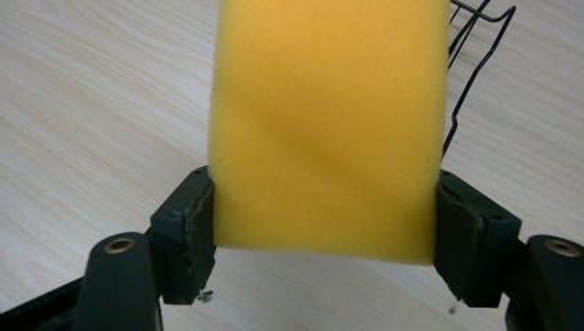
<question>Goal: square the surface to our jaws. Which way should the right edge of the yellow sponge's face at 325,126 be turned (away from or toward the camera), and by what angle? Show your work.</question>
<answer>Normal (right, down, forward): [-0.06, 0.05, -1.00]
Line between the fingertips: [1.00, 0.01, 0.01]
Result: Turn it 4° away from the camera.</answer>
